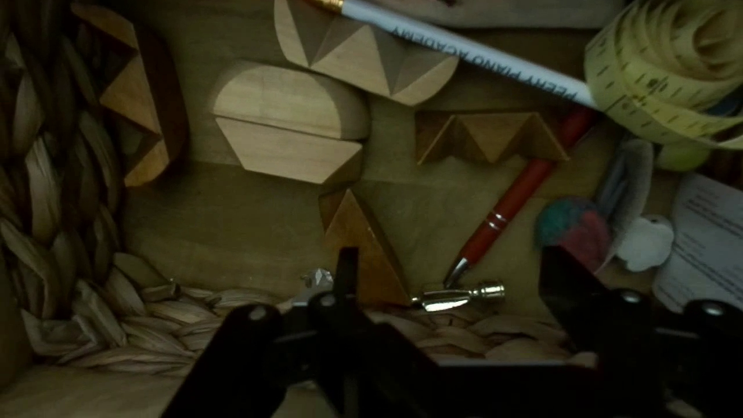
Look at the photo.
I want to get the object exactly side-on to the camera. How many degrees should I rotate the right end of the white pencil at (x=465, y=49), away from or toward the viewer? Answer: turn it 2° away from the viewer
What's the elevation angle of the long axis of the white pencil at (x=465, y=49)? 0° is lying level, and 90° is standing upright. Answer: 8°
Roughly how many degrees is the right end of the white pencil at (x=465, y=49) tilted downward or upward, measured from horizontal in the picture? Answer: 20° downward
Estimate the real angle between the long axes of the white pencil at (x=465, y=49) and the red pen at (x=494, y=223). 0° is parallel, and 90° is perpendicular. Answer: 78°
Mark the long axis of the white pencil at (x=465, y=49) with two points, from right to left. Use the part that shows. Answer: (x=603, y=99) and (x=332, y=2)
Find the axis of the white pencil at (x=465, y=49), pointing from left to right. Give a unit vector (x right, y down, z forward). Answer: (0.92, 0.37, -0.09)
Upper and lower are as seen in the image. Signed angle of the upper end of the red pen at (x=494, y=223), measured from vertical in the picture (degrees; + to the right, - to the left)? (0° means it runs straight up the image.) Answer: 38
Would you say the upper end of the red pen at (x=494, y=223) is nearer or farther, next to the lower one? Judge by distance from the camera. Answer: nearer
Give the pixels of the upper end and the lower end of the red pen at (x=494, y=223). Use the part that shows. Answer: (x=548, y=156) and (x=444, y=287)
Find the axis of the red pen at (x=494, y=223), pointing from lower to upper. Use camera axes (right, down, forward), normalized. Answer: (0.50, -0.78, -0.36)
